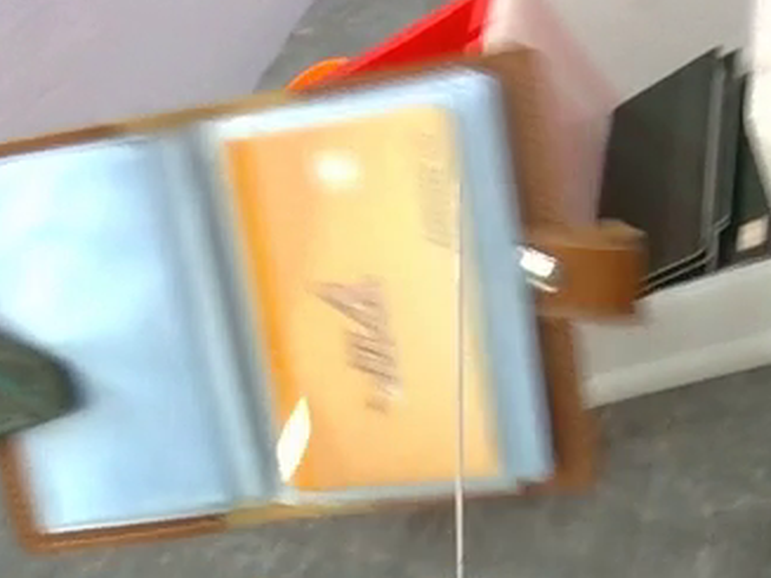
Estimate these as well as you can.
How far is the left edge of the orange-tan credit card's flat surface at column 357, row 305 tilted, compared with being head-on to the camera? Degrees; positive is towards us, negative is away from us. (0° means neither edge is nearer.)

-21

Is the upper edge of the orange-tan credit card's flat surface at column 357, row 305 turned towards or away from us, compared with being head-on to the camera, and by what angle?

6° towards us

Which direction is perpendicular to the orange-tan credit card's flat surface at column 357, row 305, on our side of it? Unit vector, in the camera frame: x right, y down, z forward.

x=-0.33, y=0.09, z=-0.94

